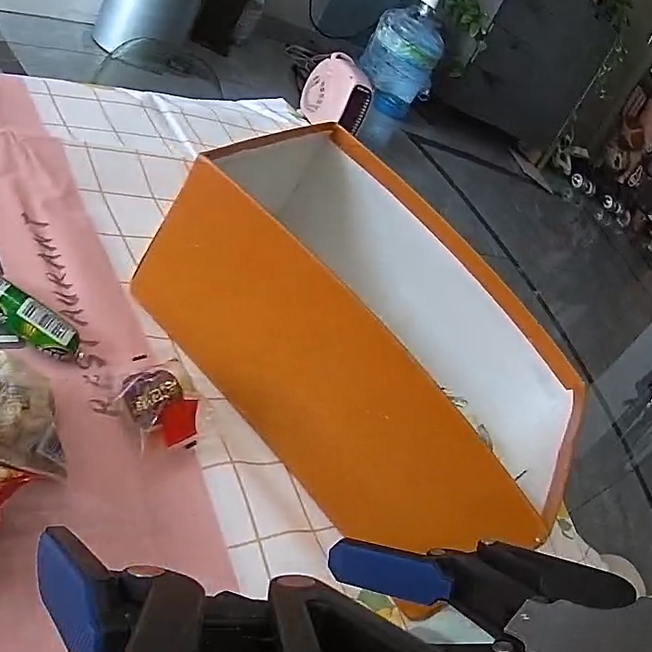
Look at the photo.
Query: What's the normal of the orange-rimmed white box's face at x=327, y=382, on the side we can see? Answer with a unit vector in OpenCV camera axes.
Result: (-0.42, 0.31, -0.85)
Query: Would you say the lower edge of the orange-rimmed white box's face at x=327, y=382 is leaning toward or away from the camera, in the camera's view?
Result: Away from the camera.
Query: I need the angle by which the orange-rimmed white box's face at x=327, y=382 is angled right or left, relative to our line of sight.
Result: Left by 27°.
